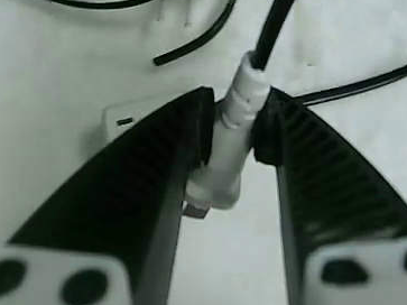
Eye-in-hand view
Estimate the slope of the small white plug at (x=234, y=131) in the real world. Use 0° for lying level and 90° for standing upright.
43°
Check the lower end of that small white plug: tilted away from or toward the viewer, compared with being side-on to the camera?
away
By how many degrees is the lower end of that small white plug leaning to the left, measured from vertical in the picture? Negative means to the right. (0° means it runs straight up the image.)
18
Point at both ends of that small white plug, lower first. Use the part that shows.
(x=208, y=211) and (x=259, y=56)
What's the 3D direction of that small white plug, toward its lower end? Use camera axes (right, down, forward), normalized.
x=-0.23, y=0.75, z=0.62
